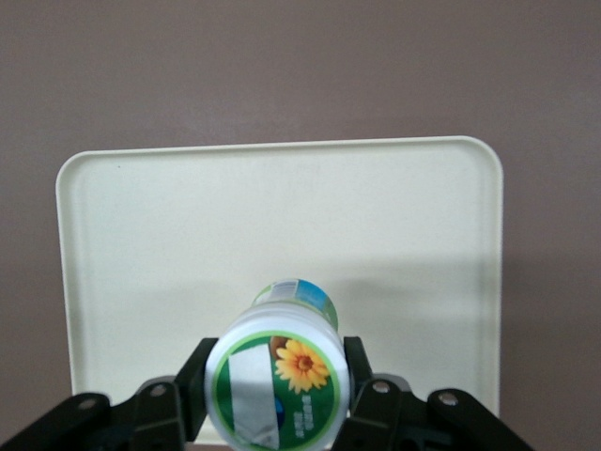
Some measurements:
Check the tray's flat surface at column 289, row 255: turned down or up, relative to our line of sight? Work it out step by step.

Normal (right, down, forward): [-0.10, 0.07, -0.99]
Result: Down

